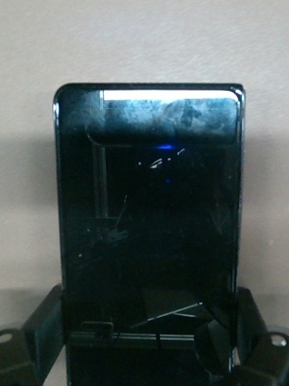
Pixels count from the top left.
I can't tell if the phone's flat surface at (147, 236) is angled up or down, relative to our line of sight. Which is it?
down
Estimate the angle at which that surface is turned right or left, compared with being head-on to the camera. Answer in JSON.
{"direction": "left", "degrees": 6}
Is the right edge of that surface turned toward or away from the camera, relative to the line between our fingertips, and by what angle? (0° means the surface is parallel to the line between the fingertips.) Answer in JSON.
{"direction": "toward", "degrees": 2}
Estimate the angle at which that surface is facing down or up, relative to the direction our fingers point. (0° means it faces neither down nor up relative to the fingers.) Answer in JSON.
{"direction": "down", "degrees": 3}
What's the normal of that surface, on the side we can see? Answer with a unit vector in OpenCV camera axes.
(-0.11, 0.21, -0.97)
